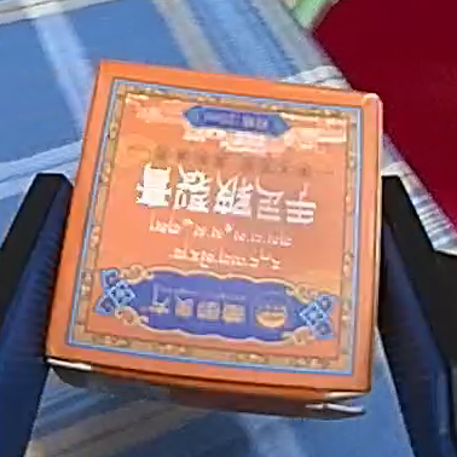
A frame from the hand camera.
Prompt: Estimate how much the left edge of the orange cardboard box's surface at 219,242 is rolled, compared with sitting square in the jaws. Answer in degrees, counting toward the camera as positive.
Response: 2

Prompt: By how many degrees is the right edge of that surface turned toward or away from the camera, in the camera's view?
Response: away by 2 degrees

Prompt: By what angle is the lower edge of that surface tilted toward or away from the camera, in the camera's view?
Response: toward by 15 degrees

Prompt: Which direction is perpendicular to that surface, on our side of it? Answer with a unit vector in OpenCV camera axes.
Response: [0.05, -0.27, -0.96]

